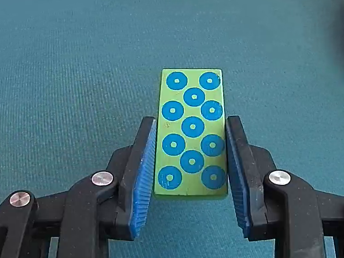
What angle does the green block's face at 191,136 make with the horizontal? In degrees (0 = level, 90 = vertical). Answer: 8°
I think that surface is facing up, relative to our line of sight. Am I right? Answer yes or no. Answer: yes
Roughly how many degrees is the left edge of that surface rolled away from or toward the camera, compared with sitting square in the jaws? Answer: 0°
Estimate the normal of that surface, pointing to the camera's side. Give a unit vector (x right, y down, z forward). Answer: (-0.05, -0.34, -0.94)
